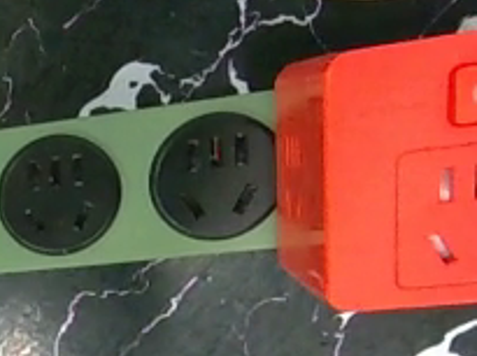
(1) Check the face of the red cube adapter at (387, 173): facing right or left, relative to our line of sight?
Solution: right
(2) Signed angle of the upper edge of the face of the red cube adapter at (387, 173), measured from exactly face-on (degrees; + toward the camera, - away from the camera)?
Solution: 4
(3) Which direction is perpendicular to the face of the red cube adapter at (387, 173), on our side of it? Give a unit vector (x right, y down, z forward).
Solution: [0.14, 0.06, -0.99]
